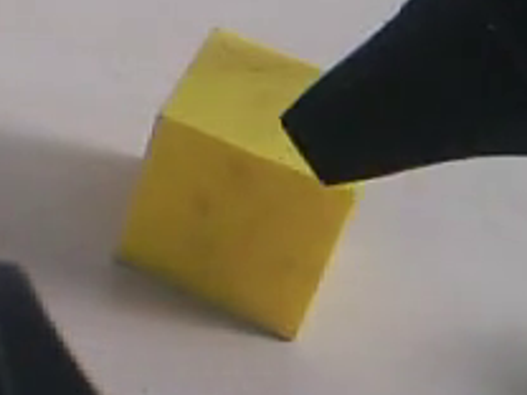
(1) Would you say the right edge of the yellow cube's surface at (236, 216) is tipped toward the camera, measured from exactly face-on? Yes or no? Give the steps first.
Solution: Normal (right, down, forward): (-0.26, 0.58, -0.77)
Result: yes
